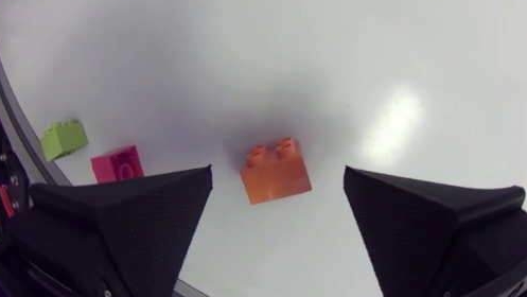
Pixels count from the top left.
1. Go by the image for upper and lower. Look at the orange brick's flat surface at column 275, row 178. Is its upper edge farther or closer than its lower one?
closer
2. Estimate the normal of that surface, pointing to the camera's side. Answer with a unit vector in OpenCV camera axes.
[-0.09, 0.24, -0.97]
